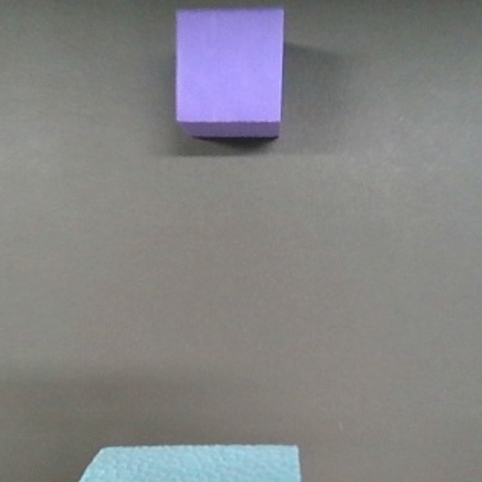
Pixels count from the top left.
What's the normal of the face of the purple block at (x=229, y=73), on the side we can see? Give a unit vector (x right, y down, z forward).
x=-0.06, y=0.03, z=-1.00
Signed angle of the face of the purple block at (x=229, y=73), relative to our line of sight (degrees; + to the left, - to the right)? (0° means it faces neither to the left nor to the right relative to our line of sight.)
5
